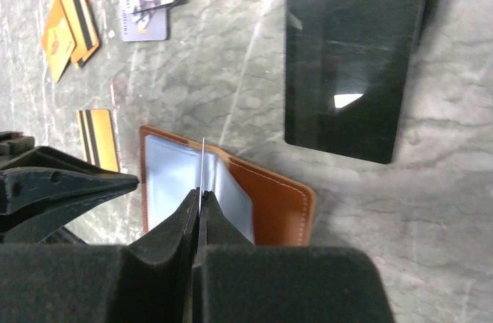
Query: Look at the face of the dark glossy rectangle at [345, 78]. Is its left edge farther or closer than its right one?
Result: Farther.
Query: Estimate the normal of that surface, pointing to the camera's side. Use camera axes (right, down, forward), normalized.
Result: x=-0.56, y=0.33, z=-0.76
